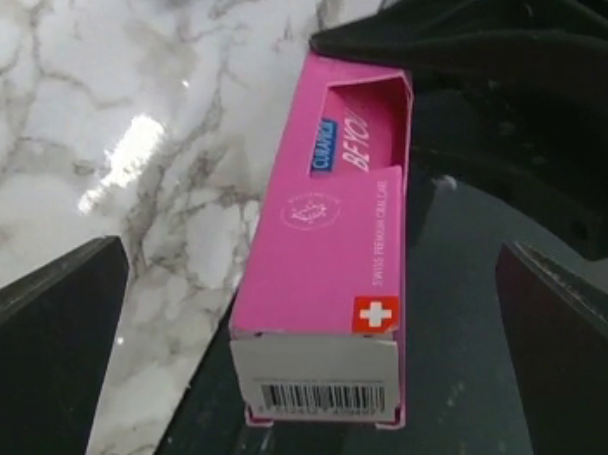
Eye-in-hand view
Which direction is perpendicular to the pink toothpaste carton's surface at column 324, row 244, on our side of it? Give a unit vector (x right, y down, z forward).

x=-0.14, y=-0.79, z=-0.60

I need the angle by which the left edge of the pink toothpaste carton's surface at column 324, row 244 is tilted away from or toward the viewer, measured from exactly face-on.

away by 11°

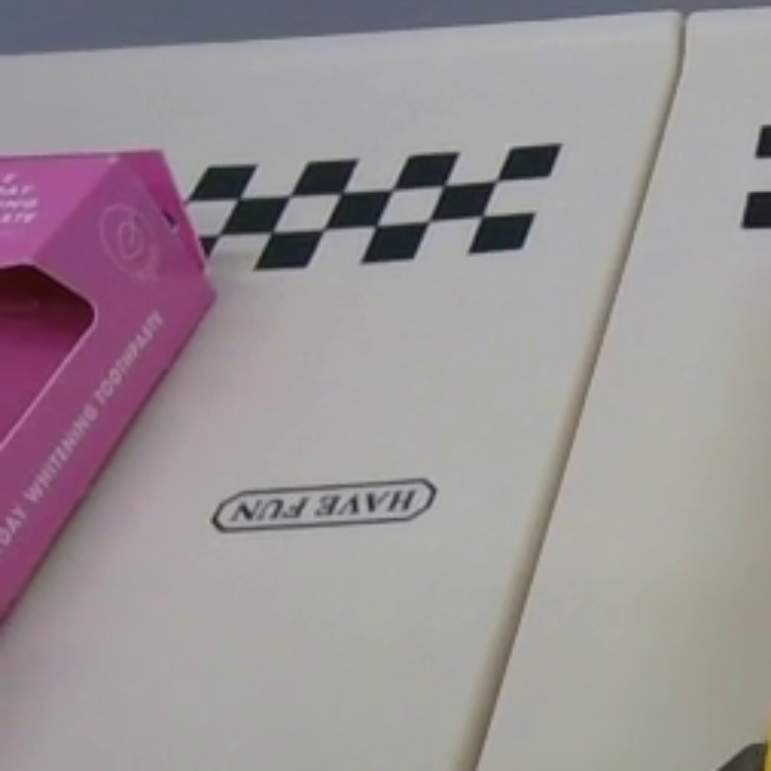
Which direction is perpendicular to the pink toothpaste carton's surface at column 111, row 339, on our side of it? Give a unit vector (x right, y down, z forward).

x=0.84, y=-0.13, z=-0.53

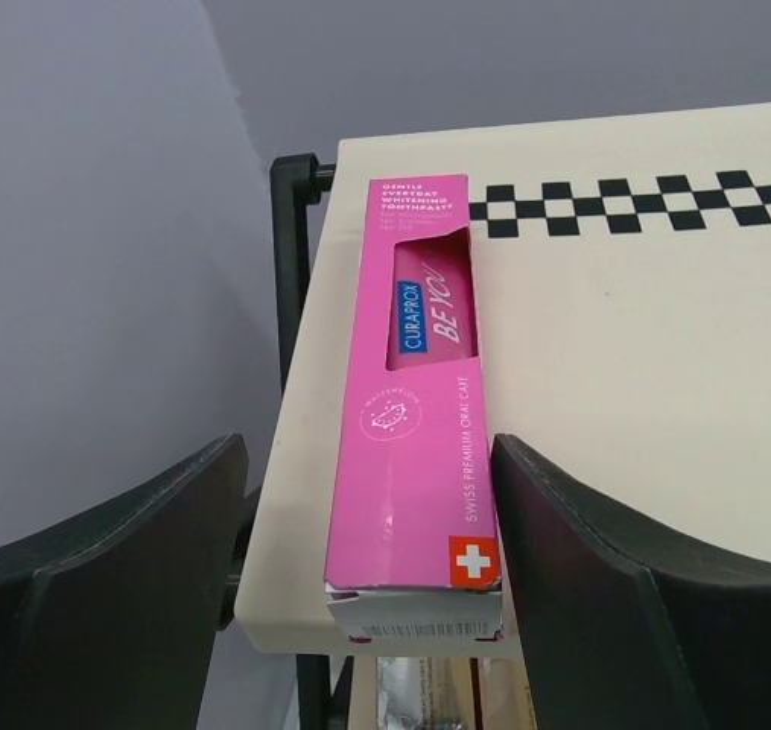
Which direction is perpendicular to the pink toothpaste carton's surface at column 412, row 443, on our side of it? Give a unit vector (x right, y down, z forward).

x=-0.11, y=-0.69, z=-0.72

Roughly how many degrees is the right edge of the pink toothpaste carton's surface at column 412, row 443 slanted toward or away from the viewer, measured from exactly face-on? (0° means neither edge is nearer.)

toward by 5°

